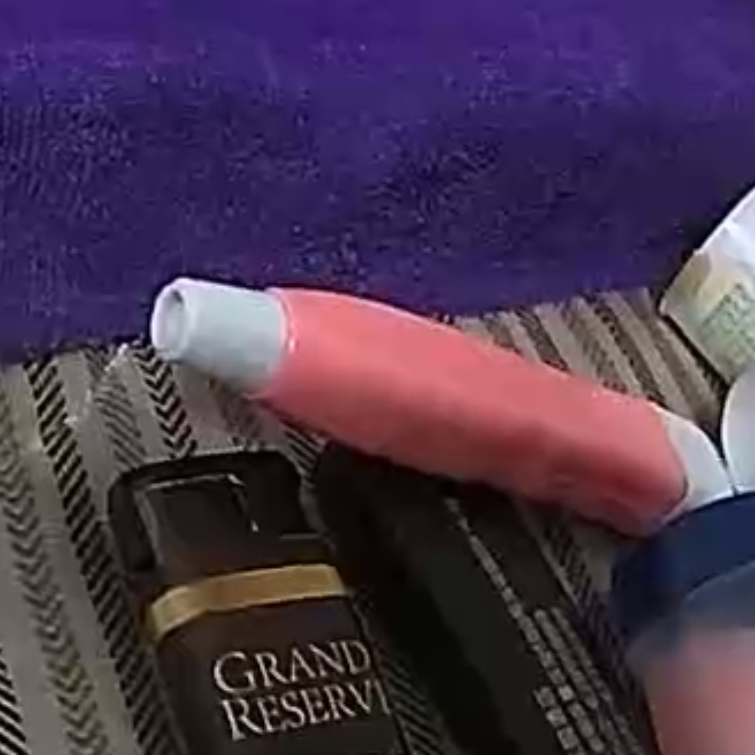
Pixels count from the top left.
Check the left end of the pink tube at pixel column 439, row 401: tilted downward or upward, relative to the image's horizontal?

up

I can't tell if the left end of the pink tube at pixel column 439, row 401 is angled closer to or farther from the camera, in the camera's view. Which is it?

closer

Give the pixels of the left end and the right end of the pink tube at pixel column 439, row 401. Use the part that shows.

column 153, row 310 and column 719, row 502

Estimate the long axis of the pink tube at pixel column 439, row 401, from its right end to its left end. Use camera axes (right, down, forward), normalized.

(-0.79, -0.24, -0.56)

